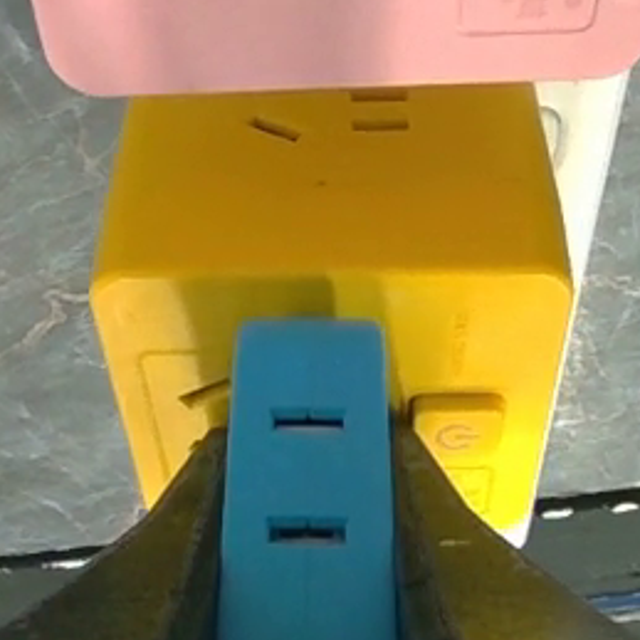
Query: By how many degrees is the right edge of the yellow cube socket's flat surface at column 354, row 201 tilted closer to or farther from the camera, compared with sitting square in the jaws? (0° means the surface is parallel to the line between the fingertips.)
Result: 0 degrees
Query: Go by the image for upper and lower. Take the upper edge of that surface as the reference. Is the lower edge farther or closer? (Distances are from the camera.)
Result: closer
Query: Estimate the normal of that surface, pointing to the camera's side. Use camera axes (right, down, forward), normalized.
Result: [-0.01, -0.54, -0.84]
